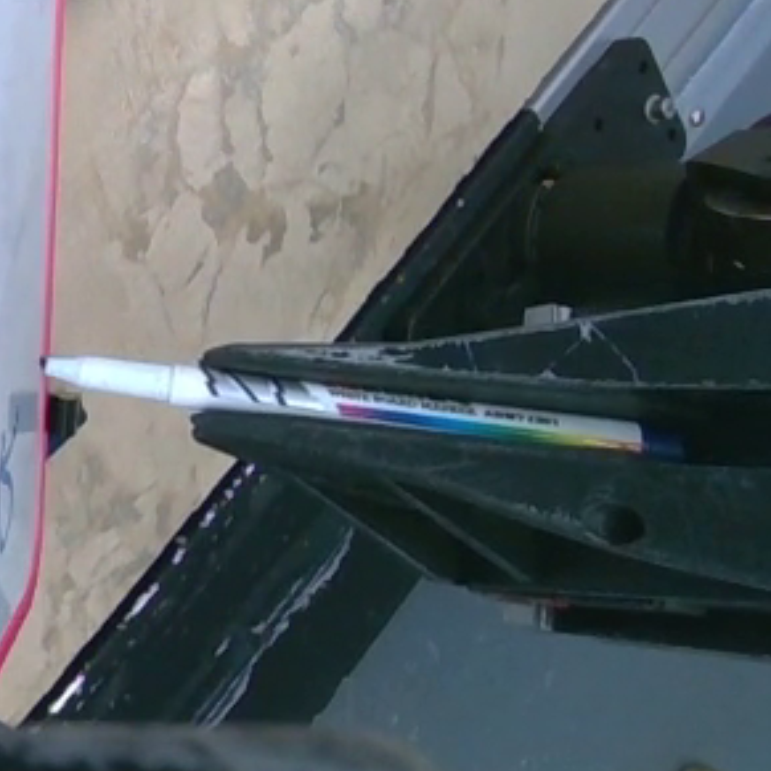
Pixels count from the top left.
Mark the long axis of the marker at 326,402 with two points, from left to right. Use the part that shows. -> 43,368 and 677,444
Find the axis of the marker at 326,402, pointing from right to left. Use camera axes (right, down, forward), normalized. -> x=-0.99, y=-0.10, z=-0.10
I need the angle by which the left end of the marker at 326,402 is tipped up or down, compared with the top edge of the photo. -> up by 7 deg
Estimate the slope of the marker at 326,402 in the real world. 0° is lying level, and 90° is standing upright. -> 48 deg
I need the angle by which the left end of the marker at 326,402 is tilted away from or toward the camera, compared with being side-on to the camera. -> toward by 4 deg
